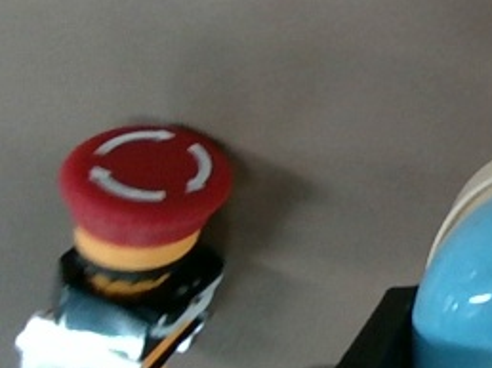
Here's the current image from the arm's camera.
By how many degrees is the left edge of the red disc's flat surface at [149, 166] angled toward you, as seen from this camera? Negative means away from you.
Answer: 4
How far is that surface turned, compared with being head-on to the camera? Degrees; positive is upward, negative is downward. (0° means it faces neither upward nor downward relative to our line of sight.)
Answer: 47
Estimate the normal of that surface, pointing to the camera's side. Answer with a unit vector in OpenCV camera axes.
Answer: (0.11, -0.72, -0.69)
